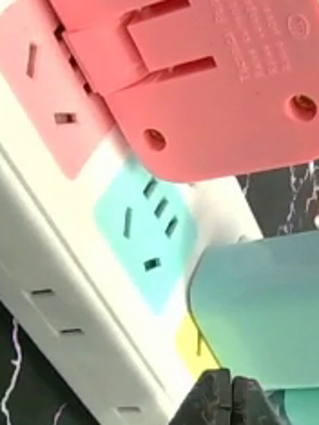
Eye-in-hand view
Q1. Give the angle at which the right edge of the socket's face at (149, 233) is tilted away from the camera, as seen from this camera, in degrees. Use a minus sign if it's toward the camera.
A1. 56

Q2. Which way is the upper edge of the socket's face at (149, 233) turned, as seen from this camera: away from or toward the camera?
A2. away

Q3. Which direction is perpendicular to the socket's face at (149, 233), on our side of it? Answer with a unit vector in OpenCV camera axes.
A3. (0.83, -0.13, -0.54)

